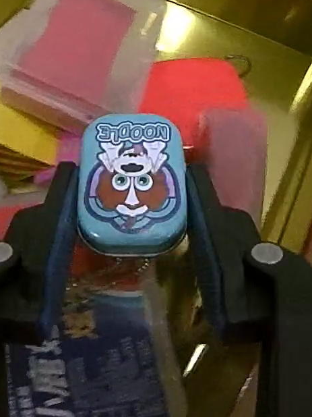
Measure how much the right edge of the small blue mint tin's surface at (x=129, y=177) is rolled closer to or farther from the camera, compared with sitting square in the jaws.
Closer to the camera by 2°
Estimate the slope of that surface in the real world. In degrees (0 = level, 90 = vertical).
4°
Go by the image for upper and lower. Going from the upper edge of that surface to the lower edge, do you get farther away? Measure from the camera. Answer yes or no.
No
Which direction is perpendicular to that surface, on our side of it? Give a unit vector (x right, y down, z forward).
x=0.02, y=-0.36, z=-0.93
